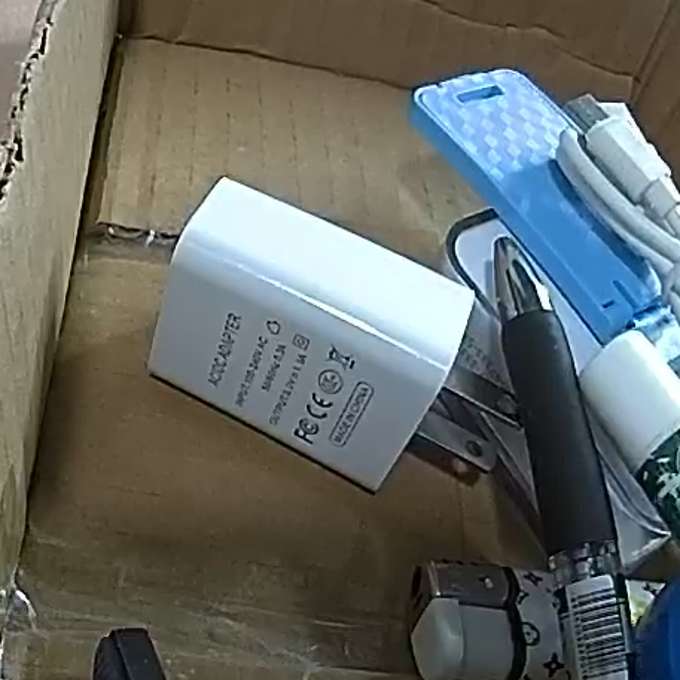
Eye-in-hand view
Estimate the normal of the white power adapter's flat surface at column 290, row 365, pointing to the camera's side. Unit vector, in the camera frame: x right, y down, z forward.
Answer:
[-0.29, 0.60, -0.75]
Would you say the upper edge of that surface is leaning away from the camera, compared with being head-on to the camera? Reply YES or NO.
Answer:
NO
